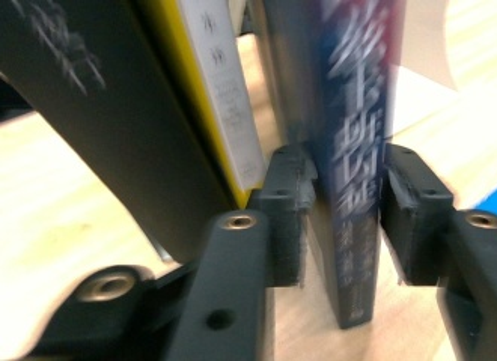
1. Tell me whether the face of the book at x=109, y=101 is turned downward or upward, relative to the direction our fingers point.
Downward
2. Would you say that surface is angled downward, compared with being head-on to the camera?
Yes
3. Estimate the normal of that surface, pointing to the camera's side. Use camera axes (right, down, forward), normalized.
(0.37, 0.60, -0.71)
